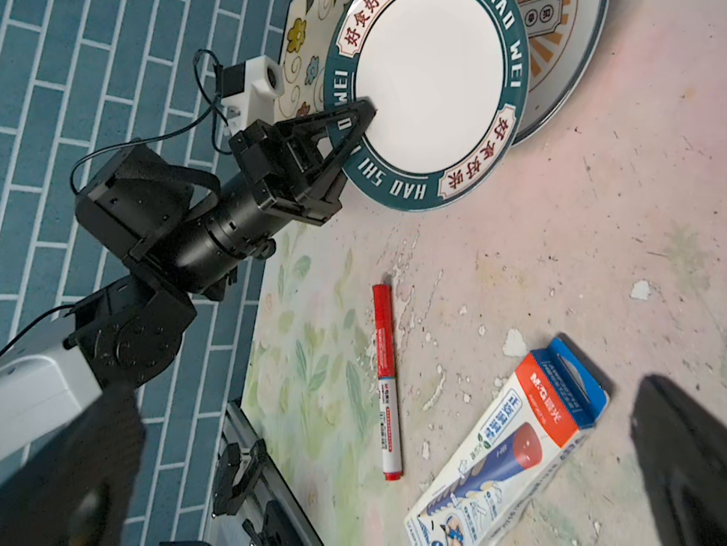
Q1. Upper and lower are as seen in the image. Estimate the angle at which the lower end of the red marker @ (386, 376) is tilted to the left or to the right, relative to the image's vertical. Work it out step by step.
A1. Ends: lower (393, 480); upper (381, 284)
Result: 3° to the right

